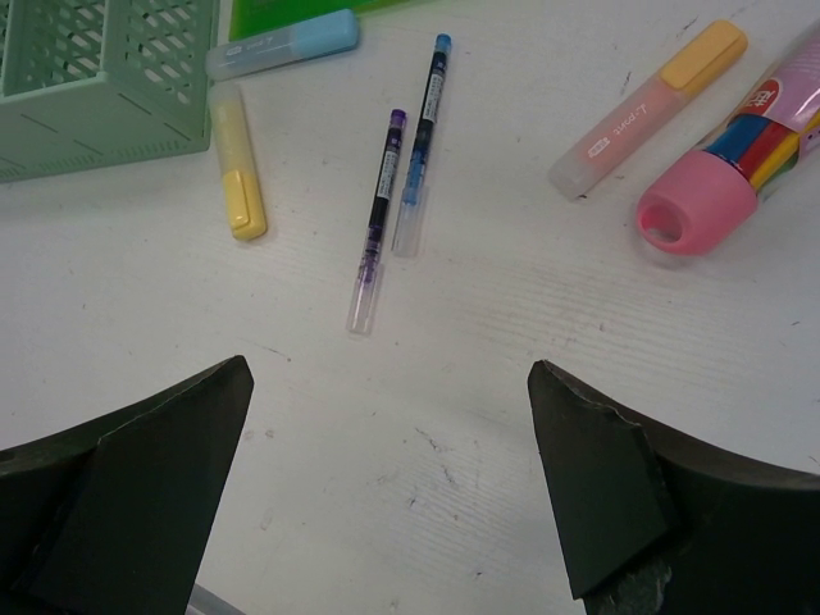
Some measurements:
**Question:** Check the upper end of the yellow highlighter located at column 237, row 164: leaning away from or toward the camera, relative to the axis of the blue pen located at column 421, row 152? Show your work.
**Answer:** Ends: upper column 222, row 82; lower column 251, row 239
Axis, lower to upper (right, down, forward): (-0.25, -0.93, 0.28)
Other ends: upper column 444, row 34; lower column 400, row 256
Other axis, lower to upper: (0.19, -0.98, 0.07)
Result: away from the camera

